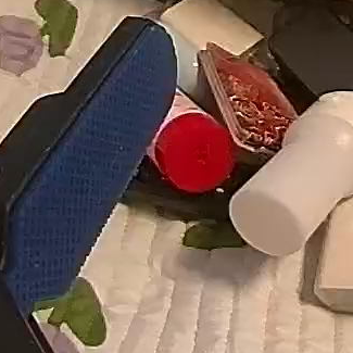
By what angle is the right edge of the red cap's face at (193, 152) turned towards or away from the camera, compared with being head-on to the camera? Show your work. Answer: Normal (right, down, forward): [0.31, 0.29, -0.91]
Result: Away from the camera by 20°
